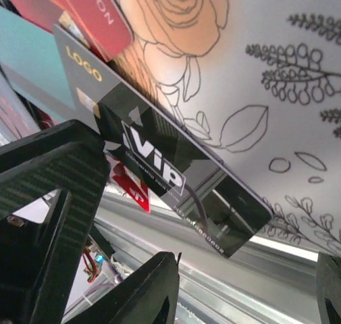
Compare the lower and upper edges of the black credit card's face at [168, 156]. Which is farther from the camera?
lower
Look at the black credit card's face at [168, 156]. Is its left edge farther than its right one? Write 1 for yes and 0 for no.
1
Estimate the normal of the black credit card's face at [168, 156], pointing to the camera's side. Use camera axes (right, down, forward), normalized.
(-0.71, 0.57, -0.41)
